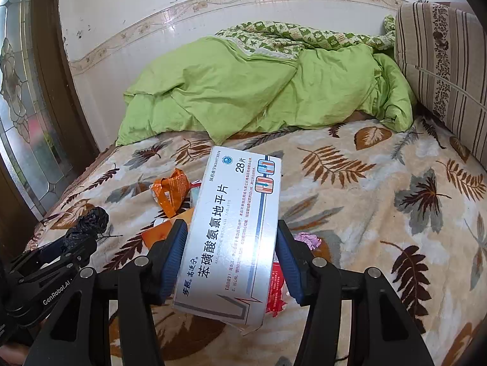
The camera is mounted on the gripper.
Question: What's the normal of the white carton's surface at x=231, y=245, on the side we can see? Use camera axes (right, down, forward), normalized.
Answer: [0.12, -0.47, -0.87]

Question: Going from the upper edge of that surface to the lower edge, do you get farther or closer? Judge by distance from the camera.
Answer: closer

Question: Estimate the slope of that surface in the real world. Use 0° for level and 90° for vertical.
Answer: 30°

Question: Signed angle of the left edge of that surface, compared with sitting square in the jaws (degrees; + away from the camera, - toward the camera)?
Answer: -3

